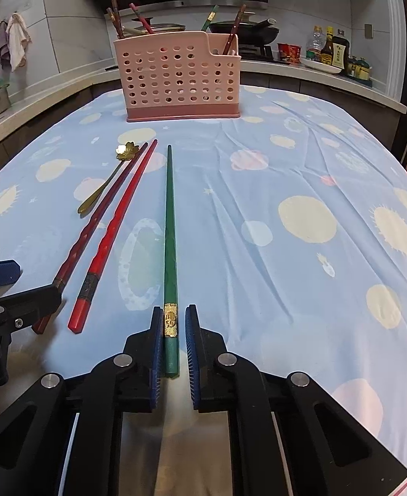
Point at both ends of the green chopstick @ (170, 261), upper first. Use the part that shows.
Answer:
(169, 145) and (171, 377)
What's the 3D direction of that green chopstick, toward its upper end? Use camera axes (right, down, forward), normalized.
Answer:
[-0.10, -0.75, 0.66]
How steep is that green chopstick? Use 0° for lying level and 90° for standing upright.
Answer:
1 degree
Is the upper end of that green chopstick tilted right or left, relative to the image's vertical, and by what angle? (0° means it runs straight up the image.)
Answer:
0 degrees
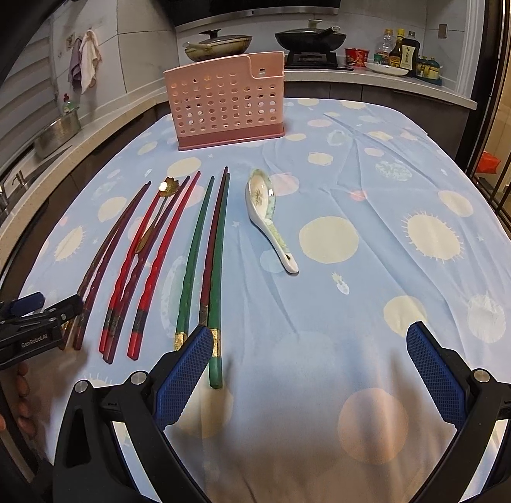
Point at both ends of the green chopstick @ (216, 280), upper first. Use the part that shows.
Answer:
(228, 173) and (217, 388)
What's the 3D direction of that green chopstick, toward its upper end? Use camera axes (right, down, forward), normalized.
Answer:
[-0.04, -0.73, 0.68]
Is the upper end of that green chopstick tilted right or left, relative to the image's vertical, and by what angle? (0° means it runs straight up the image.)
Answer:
3 degrees right
